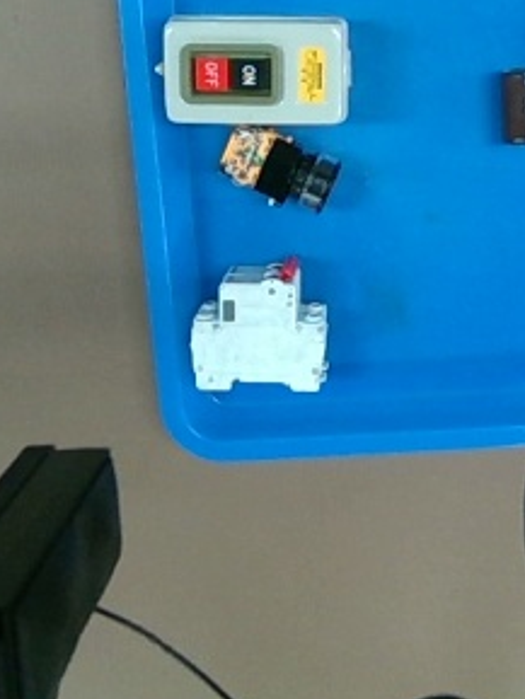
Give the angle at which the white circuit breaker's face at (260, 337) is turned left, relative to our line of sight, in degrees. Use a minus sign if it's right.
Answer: 4
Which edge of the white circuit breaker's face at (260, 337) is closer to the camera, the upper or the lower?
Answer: upper
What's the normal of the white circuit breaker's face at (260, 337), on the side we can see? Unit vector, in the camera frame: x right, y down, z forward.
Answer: (-0.06, 0.36, -0.93)
